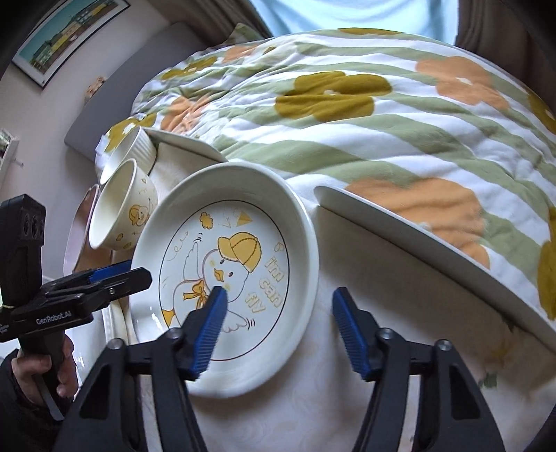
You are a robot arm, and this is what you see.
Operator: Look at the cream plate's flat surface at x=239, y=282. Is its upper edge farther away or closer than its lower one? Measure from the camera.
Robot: farther away
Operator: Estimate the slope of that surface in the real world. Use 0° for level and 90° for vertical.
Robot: 2 degrees
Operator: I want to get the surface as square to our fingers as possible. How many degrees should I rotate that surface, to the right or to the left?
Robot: turn it 25 degrees right
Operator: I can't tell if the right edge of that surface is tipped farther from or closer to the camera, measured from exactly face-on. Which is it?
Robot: closer
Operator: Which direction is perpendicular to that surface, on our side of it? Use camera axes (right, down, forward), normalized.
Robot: (-0.36, -0.35, -0.86)
